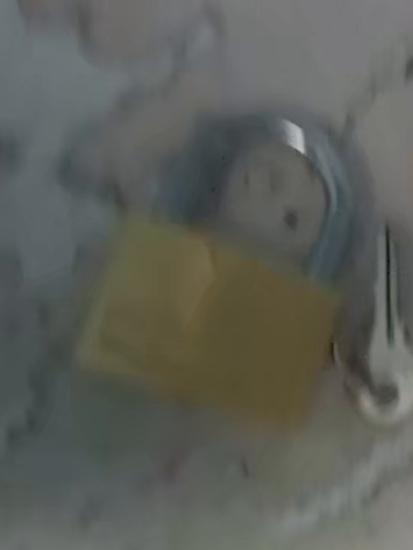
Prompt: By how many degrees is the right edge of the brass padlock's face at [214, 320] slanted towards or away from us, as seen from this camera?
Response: Towards by 7°.

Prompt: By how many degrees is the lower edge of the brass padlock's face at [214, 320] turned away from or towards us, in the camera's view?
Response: Towards by 5°.

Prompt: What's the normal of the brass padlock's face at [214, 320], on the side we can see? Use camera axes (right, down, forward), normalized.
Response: (-0.13, -0.13, -0.98)

